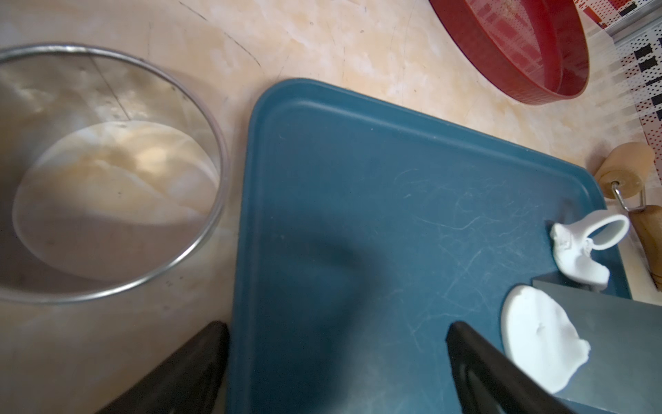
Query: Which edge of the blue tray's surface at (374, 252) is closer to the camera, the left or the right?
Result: The left edge.
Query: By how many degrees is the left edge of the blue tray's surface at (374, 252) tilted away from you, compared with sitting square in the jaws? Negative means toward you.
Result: -24
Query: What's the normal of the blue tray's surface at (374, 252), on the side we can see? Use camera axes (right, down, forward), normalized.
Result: x=0.39, y=-0.22, z=-0.89
